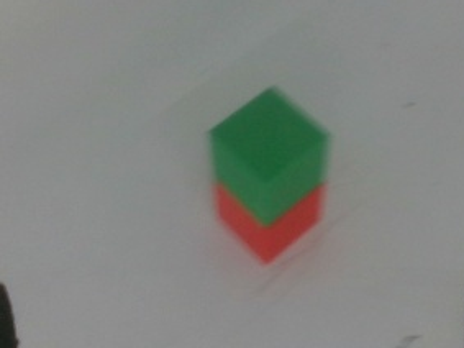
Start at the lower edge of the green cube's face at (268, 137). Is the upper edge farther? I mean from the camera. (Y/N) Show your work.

Normal (right, down, forward): [-0.01, -0.44, -0.90]
Result: Y

